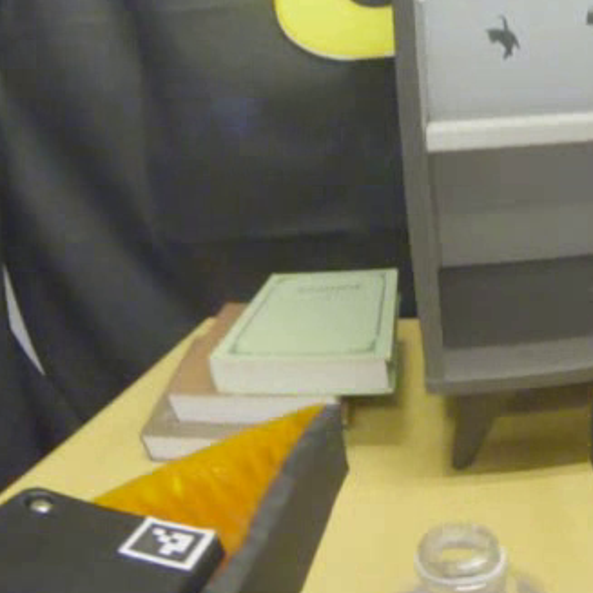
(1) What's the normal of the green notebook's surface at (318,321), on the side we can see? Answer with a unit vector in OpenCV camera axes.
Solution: [-0.14, -0.91, -0.39]
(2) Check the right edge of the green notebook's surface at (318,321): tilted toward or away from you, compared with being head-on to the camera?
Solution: Toward
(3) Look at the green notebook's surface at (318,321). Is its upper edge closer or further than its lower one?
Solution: Further
